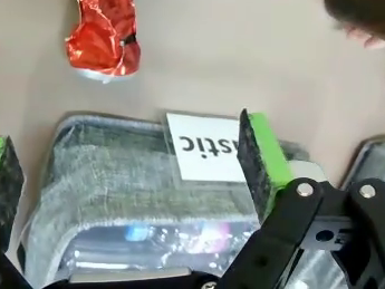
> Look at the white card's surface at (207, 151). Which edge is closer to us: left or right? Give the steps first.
Normal (right, down, forward): x=0.39, y=-0.65, z=-0.65
Result: Left
